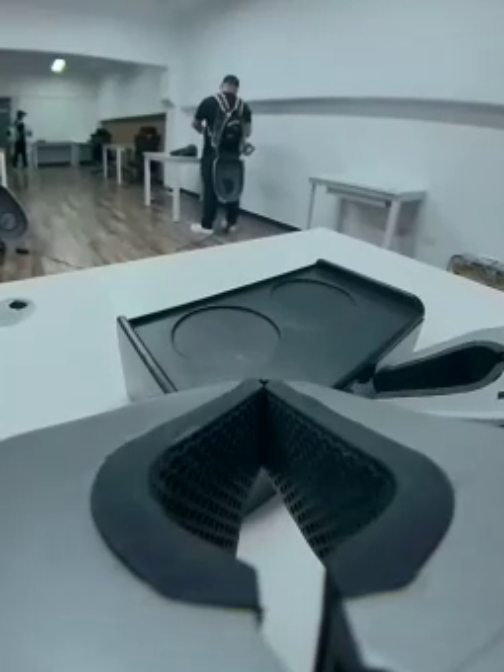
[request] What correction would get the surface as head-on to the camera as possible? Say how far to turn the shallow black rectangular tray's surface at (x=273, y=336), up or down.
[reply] Turn it 54° down.
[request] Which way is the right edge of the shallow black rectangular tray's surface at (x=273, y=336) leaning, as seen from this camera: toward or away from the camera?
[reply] Away.
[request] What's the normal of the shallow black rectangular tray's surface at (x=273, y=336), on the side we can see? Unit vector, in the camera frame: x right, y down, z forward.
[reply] (0.09, -0.80, -0.60)
